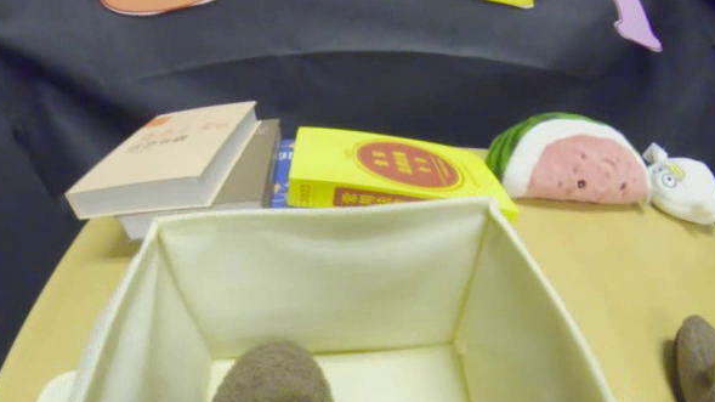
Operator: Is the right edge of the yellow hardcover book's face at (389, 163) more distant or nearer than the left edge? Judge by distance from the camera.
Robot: more distant
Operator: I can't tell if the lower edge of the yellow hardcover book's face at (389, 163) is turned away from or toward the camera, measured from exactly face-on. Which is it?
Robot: toward the camera
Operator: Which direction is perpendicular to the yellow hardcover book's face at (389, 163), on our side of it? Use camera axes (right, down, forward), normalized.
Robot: (0.17, -0.82, -0.54)
